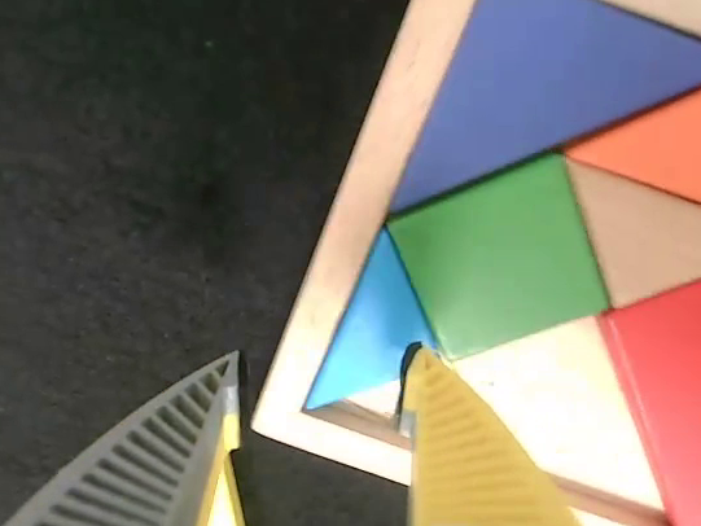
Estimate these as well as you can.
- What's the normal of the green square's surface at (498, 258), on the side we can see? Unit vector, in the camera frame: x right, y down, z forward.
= [0.00, 0.34, -0.94]
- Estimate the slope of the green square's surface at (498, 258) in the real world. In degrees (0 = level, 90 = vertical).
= 2 degrees
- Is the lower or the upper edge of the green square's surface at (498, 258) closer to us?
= Upper
